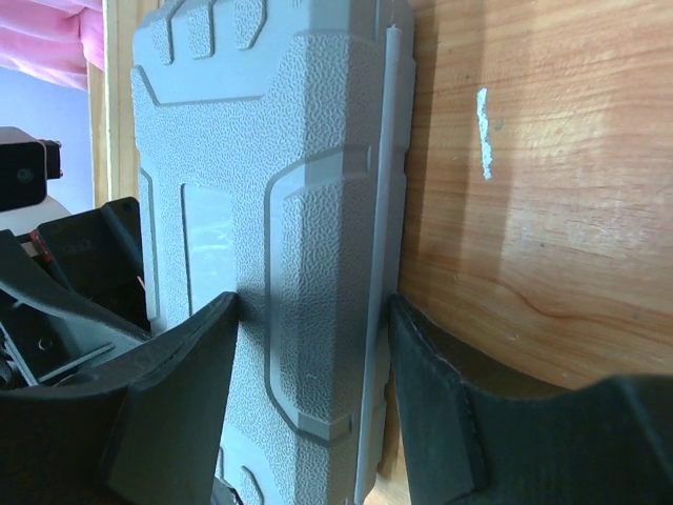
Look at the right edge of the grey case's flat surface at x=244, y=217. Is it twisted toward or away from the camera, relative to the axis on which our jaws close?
toward
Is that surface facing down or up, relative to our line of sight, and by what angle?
down by 10°
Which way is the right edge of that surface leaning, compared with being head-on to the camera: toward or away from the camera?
toward
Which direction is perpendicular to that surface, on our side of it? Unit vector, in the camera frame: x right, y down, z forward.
x=-0.63, y=0.17, z=-0.75
